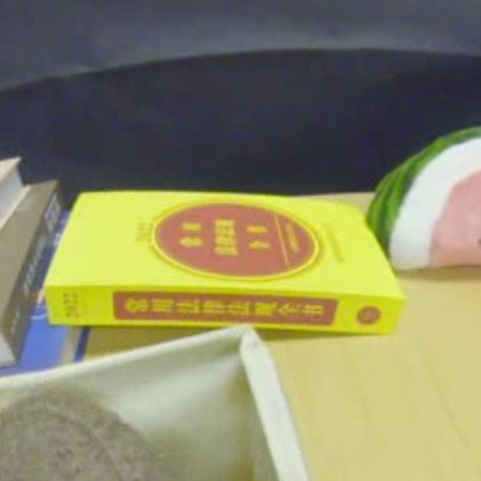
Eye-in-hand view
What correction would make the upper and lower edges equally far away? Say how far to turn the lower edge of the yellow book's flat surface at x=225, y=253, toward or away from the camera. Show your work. Normal (right, down, forward): x=0.10, y=-0.86, z=-0.49
Result: turn it away from the camera by 59°
